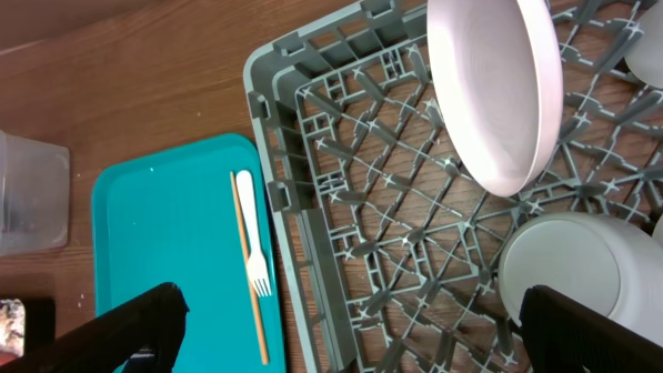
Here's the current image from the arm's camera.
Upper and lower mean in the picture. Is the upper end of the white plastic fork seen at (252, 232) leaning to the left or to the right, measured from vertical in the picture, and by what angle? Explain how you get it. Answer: Ends: upper (243, 170); lower (262, 297)
Result: left by 8°
